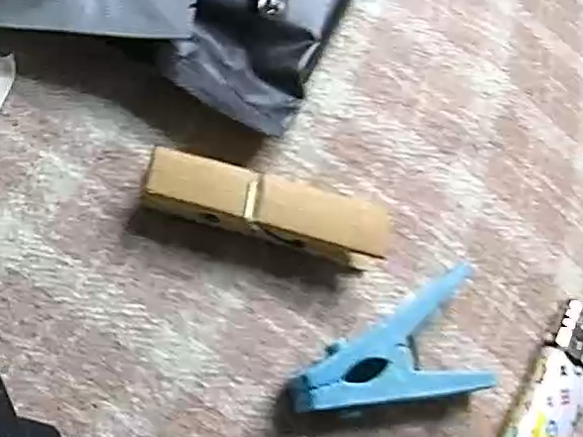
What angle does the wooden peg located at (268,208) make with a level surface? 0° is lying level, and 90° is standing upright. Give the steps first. Ends: right (389,245); left (143,175)
Axis, left to right (right, down, forward): [0.95, 0.25, 0.20]
Up: [0.30, -0.36, -0.88]
Result: 1 deg.
